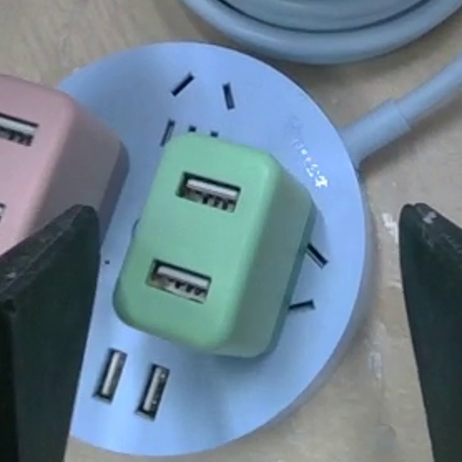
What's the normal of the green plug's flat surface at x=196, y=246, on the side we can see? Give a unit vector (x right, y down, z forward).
[-0.23, -0.14, -0.96]
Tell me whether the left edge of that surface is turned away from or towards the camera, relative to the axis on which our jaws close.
away
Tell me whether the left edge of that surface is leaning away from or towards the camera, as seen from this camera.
away
